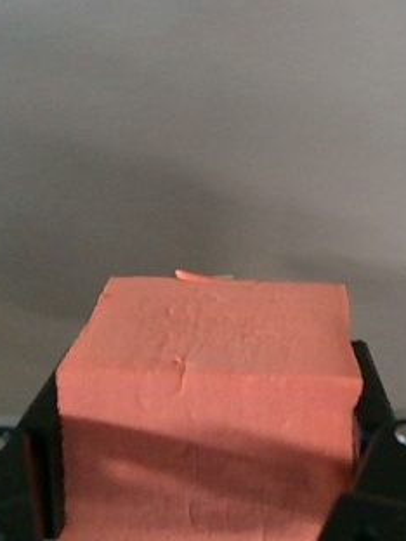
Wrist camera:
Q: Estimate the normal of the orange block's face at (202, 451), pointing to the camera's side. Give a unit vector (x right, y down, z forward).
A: x=-0.07, y=0.31, z=-0.95
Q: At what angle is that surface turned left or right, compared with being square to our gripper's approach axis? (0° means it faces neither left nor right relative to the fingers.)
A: 0°
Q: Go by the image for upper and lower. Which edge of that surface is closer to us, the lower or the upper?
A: Upper
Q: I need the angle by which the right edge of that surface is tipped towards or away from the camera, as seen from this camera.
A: 5° towards
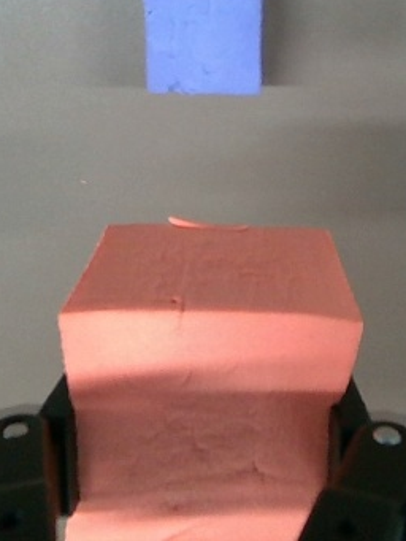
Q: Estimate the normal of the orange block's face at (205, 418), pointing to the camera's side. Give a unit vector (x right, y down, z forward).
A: x=-0.01, y=0.36, z=-0.93
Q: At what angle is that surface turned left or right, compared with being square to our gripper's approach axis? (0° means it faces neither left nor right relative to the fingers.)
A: 3° right
